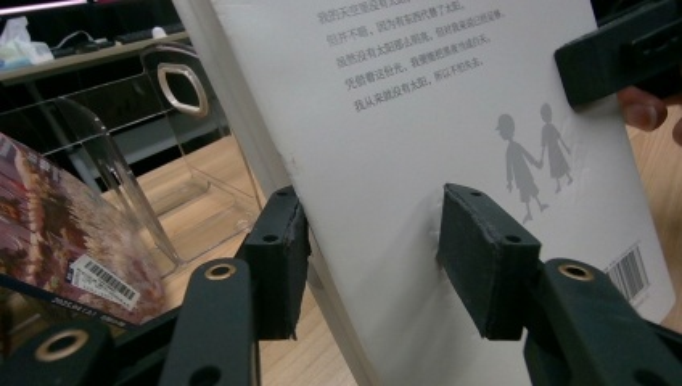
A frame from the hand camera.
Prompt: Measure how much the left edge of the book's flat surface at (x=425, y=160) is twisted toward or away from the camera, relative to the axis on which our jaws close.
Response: 24° toward

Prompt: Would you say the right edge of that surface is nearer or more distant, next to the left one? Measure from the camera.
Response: more distant

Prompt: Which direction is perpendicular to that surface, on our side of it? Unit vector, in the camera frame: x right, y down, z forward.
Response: [0.40, -0.04, -0.92]

